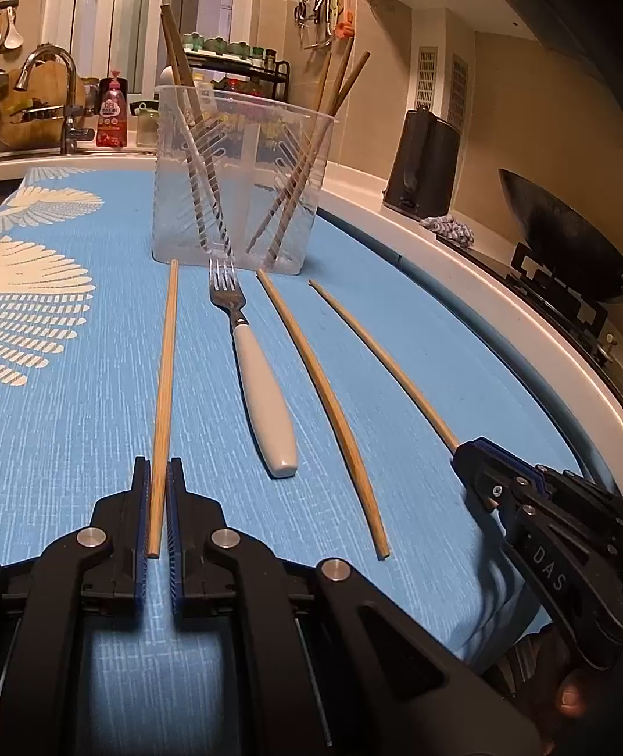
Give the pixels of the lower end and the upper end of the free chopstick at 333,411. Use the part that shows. 387,558 and 260,270
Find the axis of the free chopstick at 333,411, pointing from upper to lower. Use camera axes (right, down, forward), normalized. [0.30, 0.63, -0.72]
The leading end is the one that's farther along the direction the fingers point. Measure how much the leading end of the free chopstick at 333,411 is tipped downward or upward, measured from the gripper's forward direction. Up by 24 degrees.
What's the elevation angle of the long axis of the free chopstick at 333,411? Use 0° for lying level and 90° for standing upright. 0 degrees.
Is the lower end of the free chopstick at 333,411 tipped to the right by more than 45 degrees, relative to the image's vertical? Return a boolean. False
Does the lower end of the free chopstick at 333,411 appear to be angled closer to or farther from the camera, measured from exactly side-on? Closer.
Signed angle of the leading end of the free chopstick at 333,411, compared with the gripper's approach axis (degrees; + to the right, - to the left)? 2
